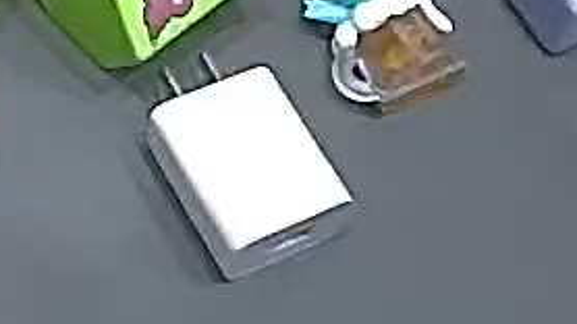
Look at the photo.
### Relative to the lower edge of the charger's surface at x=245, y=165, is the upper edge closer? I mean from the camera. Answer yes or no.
no

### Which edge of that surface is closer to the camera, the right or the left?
left

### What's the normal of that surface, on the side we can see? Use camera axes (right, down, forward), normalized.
(0.18, -0.48, -0.86)

